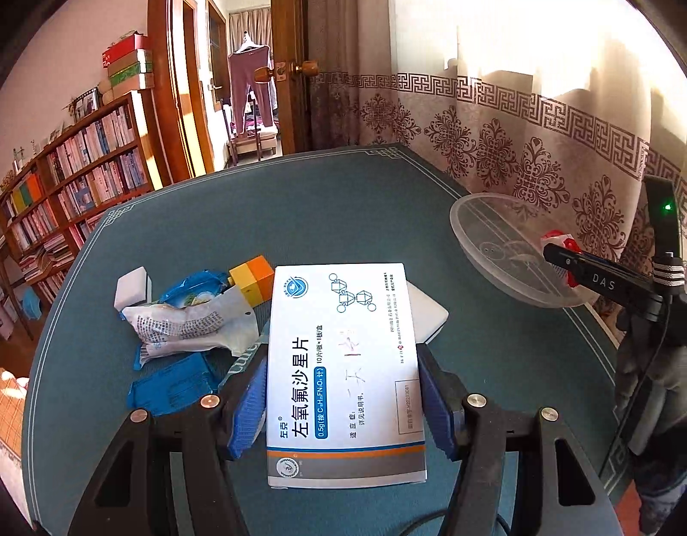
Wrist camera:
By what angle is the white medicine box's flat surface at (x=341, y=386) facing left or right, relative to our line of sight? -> 0°
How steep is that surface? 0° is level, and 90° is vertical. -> 13°
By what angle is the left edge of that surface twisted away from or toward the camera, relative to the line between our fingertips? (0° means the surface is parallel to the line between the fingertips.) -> 0°
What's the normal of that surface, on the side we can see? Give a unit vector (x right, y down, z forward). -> x=0.01, y=-0.55, z=-0.83
